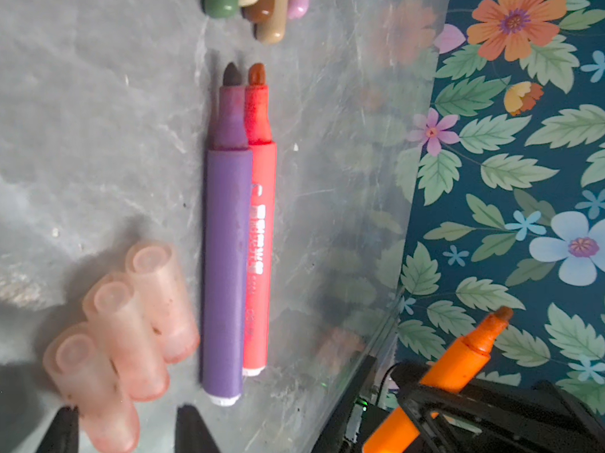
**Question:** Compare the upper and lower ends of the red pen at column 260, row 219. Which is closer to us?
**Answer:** The upper end

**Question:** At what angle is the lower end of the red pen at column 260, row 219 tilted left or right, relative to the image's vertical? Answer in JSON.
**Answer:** {"direction": "left", "degrees": 1}

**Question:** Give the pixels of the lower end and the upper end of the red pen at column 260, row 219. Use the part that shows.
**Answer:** column 257, row 377 and column 261, row 63

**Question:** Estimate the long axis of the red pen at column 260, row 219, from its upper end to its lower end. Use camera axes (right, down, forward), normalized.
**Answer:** x=-0.05, y=0.94, z=0.34

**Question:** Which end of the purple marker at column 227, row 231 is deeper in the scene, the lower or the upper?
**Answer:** The lower end

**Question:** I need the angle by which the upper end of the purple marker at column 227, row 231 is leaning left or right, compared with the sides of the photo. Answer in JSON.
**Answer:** {"direction": "right", "degrees": 2}

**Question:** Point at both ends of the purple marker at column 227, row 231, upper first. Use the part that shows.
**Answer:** column 234, row 63 and column 219, row 405

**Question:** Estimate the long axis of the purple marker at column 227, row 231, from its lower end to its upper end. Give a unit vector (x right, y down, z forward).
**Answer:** x=0.09, y=-0.95, z=-0.29

